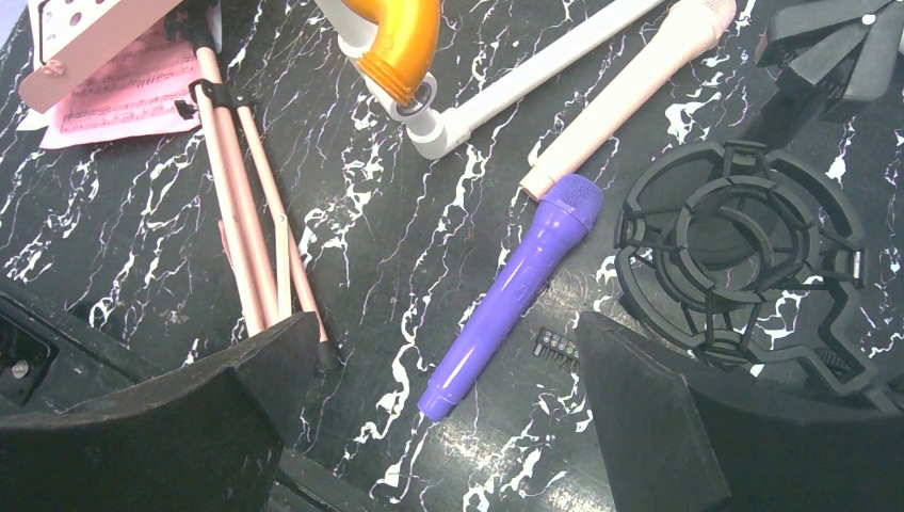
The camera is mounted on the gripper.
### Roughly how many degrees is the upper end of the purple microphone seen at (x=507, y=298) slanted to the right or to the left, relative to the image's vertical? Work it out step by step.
Ends: upper (x=587, y=179); lower (x=427, y=416)
Result: 34° right

